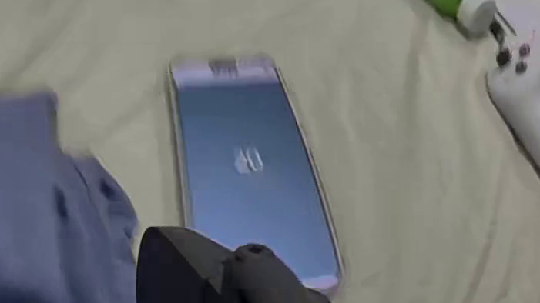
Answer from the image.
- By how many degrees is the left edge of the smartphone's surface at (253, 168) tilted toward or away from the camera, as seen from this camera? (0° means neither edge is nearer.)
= Toward by 18 deg
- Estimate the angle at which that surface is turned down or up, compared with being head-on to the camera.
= Up by 37 deg
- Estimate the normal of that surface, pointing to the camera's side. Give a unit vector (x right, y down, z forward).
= [0.27, -0.61, -0.75]
